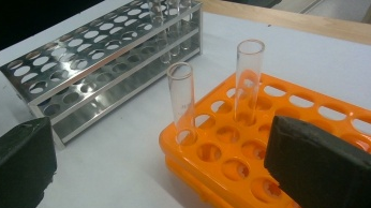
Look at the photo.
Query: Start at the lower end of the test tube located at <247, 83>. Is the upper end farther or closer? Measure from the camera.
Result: closer
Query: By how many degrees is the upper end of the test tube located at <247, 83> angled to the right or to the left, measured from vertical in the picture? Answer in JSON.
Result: {"direction": "right", "degrees": 6}
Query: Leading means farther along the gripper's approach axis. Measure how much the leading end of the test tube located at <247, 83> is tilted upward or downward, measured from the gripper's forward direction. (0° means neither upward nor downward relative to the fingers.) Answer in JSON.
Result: {"direction": "down", "degrees": 54}
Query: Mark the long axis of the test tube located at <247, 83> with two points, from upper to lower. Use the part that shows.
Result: <252, 39> and <243, 124>
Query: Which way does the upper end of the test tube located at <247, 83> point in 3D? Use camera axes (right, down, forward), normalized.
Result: [-0.13, -0.65, -0.75]
